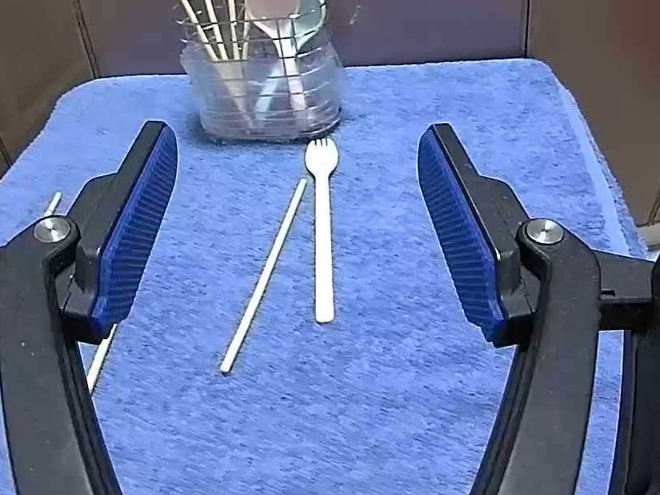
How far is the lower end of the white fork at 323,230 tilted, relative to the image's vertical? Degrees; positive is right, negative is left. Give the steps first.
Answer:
Ends: lower 325,323; upper 320,136
Result: 1
